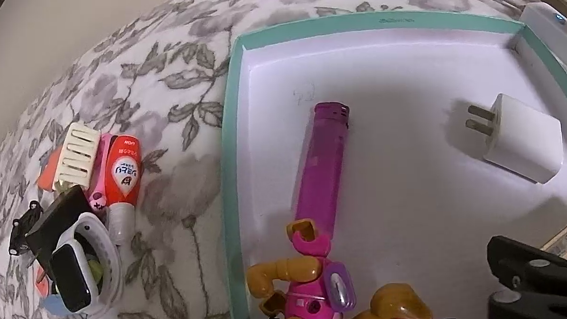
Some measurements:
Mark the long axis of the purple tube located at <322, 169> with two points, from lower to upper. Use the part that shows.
<313, 237> and <333, 102>
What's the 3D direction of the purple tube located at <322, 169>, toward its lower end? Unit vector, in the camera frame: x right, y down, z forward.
x=-0.17, y=0.87, z=-0.47
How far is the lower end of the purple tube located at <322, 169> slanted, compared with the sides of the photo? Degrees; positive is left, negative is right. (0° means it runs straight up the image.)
8
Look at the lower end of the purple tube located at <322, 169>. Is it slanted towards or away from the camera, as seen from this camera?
towards
